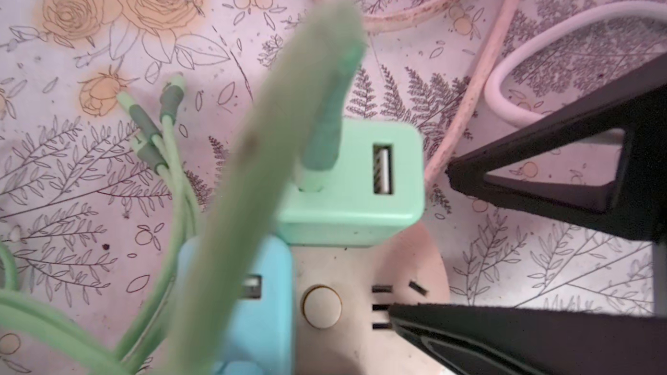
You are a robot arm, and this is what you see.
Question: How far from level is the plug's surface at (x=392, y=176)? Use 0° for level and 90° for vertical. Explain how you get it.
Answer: Normal (right, down, forward): (0.11, -0.22, -0.97)
Up: (0.14, -0.23, -0.96)
Result: 2°.

